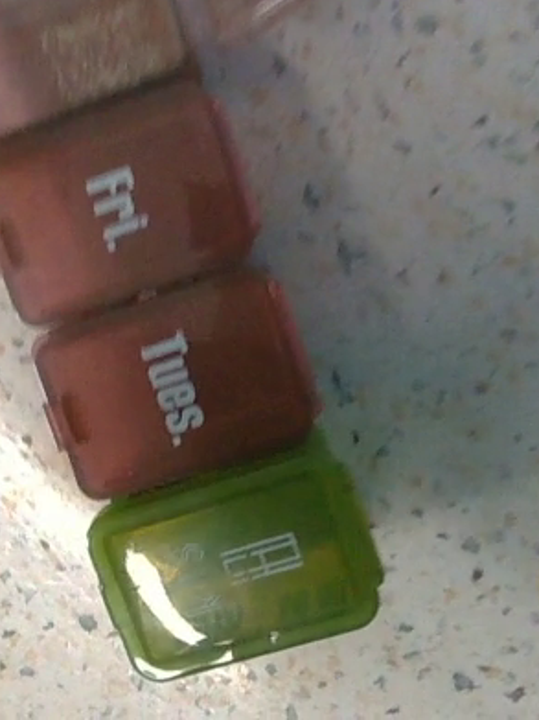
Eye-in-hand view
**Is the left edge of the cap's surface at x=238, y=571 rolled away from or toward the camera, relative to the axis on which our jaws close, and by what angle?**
4° away from the camera.

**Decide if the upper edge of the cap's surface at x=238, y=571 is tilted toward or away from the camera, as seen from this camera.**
Toward the camera.

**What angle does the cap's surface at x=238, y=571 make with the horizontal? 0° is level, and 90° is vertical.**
4°.

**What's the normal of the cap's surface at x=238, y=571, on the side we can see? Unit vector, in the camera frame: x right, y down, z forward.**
(-0.03, 0.11, -0.99)

